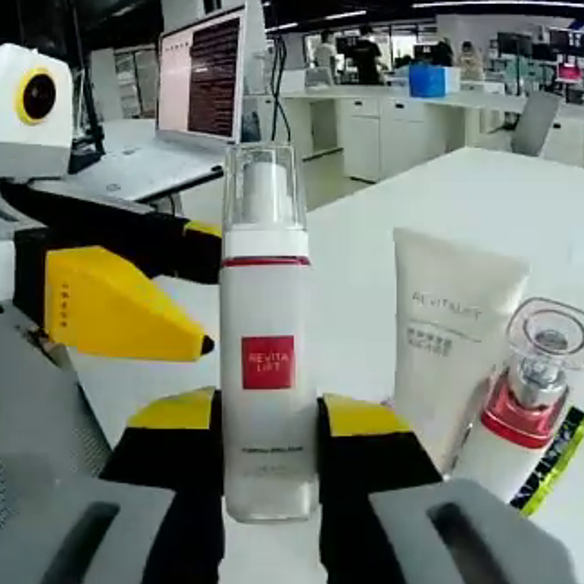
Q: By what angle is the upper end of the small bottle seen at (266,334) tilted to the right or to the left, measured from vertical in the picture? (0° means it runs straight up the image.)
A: 2 degrees to the left
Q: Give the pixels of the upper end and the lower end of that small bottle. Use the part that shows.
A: (262,144) and (272,521)
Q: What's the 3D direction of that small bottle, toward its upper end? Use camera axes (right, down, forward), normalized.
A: x=-0.04, y=-0.99, z=0.16
